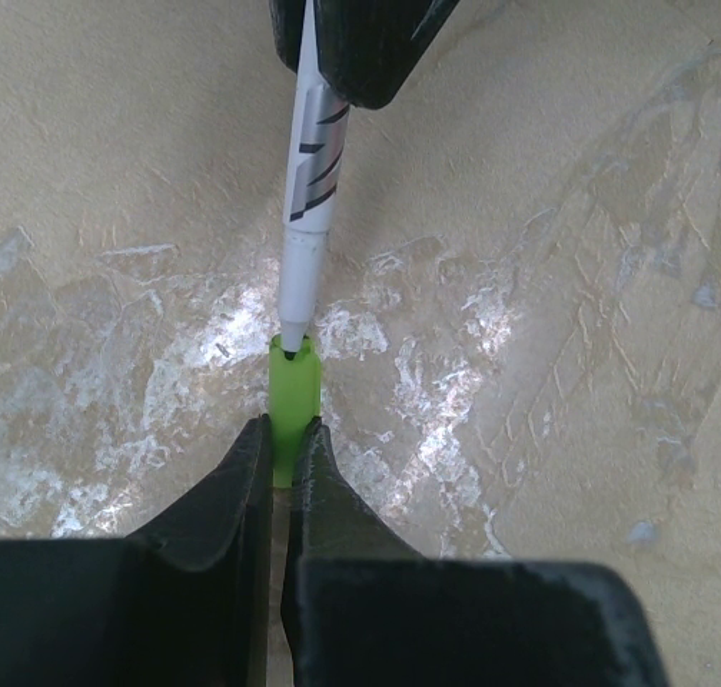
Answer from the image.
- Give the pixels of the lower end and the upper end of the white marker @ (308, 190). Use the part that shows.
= (296, 352) and (323, 1)
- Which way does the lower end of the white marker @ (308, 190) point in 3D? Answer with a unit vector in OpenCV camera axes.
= x=-0.13, y=0.84, z=0.53
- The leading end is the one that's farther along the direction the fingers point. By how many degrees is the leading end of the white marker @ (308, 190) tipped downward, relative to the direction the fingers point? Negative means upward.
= -75
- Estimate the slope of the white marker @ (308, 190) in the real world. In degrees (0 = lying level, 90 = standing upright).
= 40°
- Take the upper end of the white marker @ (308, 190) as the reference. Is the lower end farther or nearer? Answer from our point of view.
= farther
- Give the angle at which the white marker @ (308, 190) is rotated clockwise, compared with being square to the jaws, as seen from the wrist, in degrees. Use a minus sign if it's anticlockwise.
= 4
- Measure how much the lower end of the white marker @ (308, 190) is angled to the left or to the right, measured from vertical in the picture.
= left by 4°
